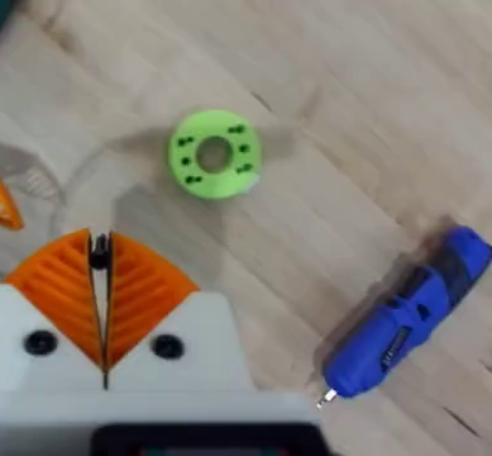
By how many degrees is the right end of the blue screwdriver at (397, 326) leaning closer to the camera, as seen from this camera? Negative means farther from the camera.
-6
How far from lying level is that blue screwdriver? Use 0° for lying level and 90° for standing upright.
2 degrees
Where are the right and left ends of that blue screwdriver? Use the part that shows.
(487, 238) and (316, 405)
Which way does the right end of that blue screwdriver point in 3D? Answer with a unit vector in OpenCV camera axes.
[0.66, -0.75, 0.07]
